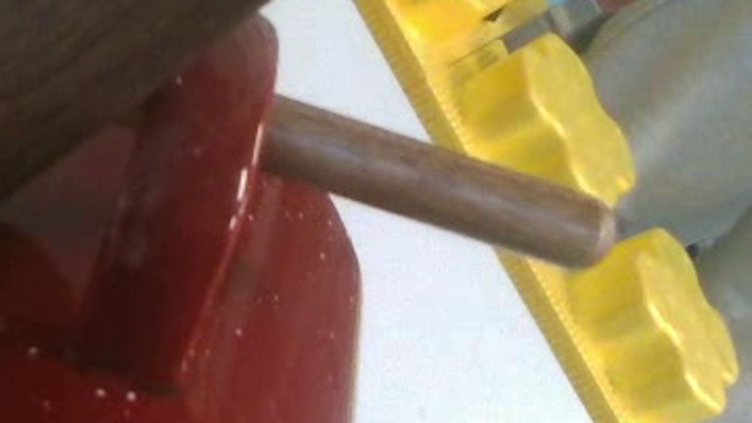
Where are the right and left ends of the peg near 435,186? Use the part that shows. 616,245 and 265,130
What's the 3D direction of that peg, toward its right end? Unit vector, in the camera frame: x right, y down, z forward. (0.93, 0.33, 0.16)
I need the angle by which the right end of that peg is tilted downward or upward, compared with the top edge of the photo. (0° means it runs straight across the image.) 18 degrees down
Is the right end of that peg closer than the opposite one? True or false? false
